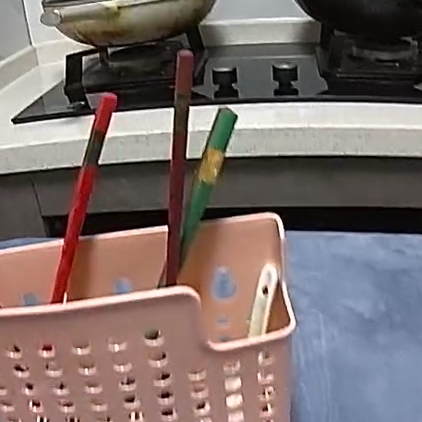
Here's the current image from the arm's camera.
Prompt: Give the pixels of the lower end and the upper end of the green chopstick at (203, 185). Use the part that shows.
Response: (179, 264) and (229, 108)

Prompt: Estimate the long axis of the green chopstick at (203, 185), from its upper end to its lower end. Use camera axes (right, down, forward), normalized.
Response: [-0.30, 0.93, 0.19]

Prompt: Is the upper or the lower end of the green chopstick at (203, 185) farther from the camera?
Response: the lower end

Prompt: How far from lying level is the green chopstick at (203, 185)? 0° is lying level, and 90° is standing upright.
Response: 62°

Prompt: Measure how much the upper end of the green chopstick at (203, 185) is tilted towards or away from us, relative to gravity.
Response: 15° away from us

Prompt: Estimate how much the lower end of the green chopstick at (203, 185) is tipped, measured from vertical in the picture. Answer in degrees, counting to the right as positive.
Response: -18

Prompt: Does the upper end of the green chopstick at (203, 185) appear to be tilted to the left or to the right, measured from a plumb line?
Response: to the right

